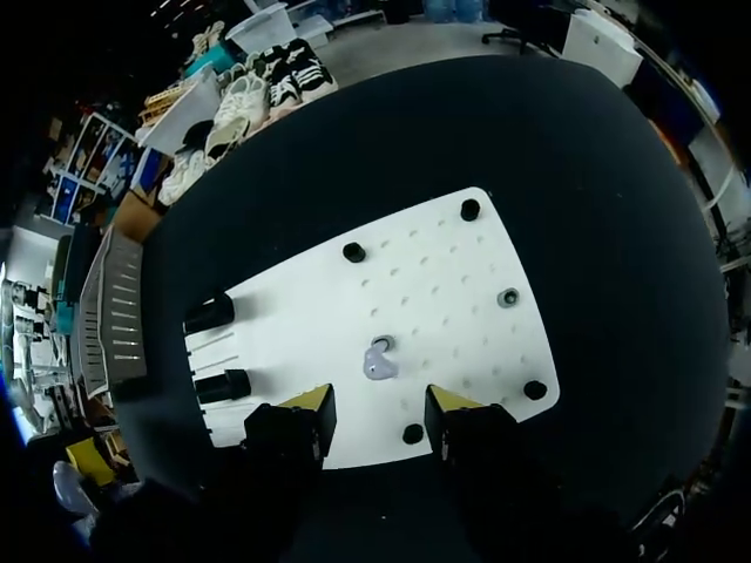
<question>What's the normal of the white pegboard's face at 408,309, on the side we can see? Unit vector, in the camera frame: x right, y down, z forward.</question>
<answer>[-0.23, -0.19, -0.95]</answer>
